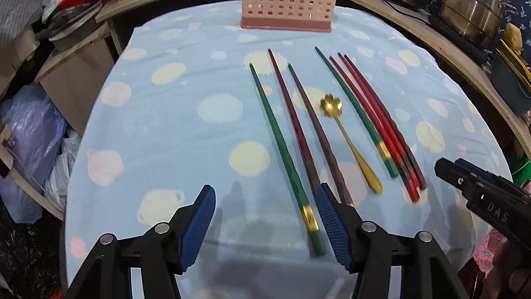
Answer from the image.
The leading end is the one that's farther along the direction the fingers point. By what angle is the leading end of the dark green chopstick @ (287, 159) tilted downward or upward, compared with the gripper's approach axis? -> 35 degrees up
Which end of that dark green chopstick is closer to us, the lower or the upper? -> lower
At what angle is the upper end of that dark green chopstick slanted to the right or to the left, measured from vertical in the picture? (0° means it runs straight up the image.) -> 21 degrees left
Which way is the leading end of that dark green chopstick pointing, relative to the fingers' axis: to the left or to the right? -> left
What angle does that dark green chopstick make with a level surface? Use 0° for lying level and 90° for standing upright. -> 1 degree
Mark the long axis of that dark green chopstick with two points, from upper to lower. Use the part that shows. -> (249, 63) and (322, 255)
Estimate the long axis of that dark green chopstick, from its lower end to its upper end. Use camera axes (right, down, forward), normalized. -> [-0.25, -0.80, 0.55]
